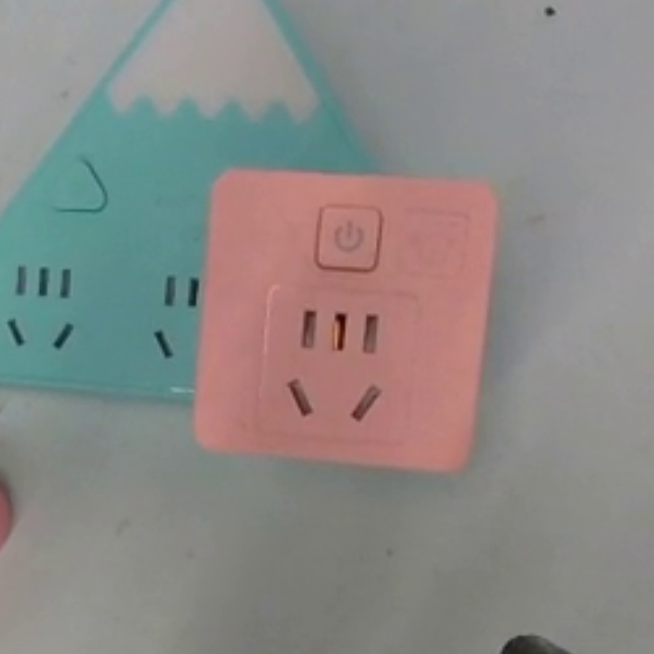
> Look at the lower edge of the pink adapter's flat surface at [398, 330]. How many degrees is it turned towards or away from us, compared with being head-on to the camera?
towards by 3°
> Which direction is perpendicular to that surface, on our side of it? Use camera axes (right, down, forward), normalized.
x=-0.04, y=-0.06, z=-1.00
